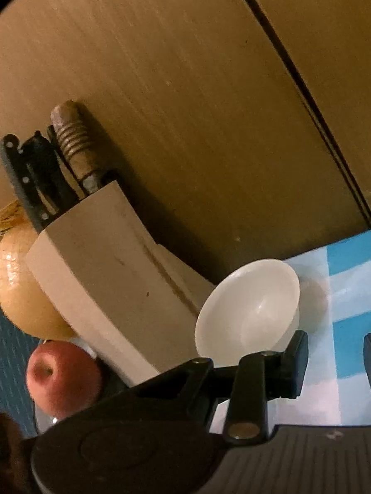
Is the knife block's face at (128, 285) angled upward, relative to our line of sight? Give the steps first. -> Normal (right, down, forward): x=0.70, y=-0.35, z=-0.62
Result: yep
